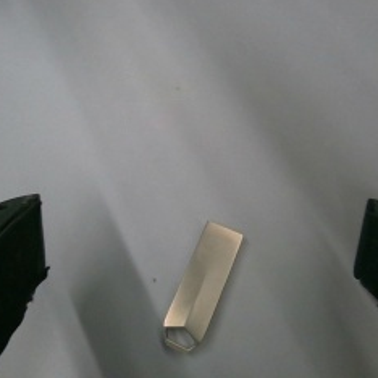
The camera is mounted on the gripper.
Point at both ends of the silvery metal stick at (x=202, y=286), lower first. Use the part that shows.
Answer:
(x=176, y=349) and (x=227, y=227)
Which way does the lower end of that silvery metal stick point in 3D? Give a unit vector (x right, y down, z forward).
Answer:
(-0.40, 0.84, -0.36)
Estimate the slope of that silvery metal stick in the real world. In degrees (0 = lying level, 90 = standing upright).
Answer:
1°.
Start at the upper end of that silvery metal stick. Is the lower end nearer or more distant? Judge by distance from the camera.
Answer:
Nearer.
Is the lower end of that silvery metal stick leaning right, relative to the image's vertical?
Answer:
No.
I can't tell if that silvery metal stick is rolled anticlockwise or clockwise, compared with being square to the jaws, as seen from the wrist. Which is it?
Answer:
Clockwise.
